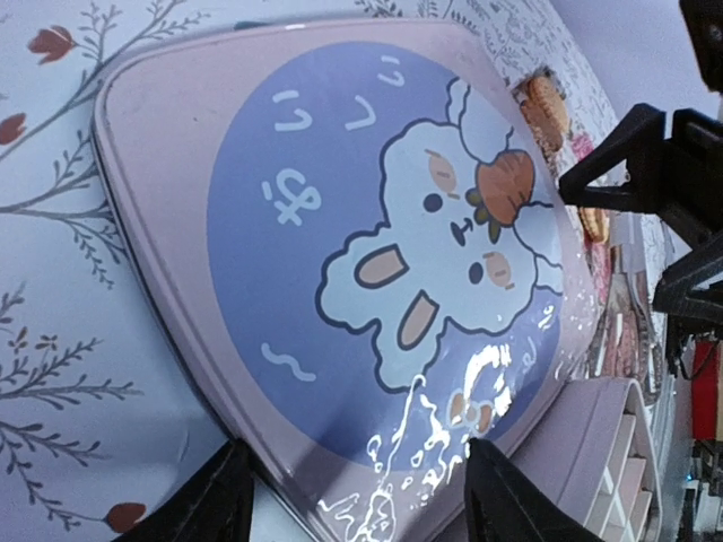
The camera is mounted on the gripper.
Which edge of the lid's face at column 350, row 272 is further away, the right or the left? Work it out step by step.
Normal (right, down, forward): (0.51, -0.17, -0.84)
Result: The right edge.
